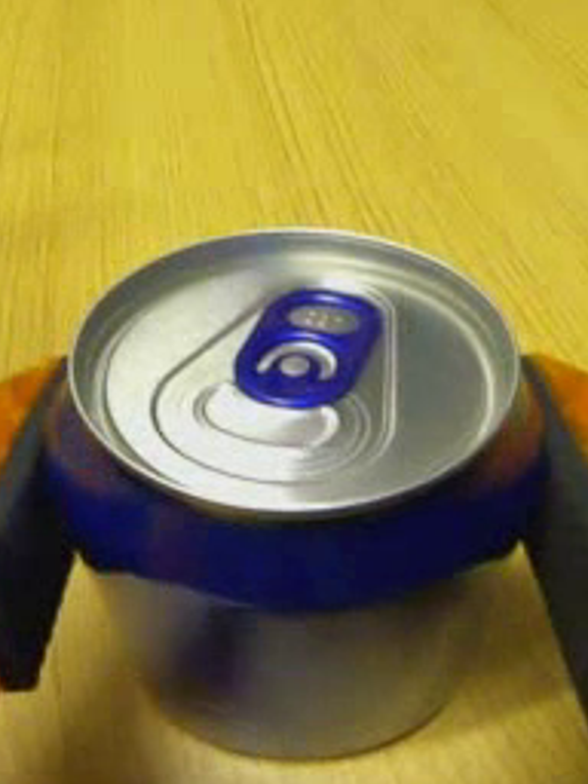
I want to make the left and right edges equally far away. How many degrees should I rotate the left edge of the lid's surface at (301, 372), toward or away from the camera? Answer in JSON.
{"turn": "none", "degrees": 0}
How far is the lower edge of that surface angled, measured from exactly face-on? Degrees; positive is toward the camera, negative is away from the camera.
31
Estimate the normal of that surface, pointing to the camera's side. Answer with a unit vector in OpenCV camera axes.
(-0.01, -0.49, -0.87)
